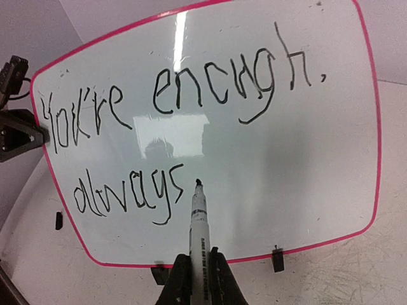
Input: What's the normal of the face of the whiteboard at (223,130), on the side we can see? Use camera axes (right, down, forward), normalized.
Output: x=-0.10, y=0.26, z=-0.96
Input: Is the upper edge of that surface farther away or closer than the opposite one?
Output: Closer
